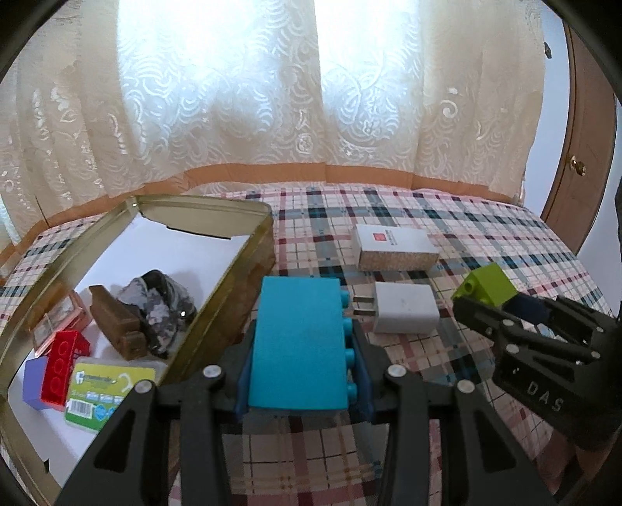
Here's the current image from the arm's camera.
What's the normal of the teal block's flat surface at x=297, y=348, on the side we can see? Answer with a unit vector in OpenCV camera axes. x=0.03, y=-0.69, z=-0.72
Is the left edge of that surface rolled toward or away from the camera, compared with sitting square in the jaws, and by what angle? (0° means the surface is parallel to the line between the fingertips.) 0 deg.
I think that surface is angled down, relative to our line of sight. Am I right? No.
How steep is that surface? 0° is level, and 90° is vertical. 7 deg.
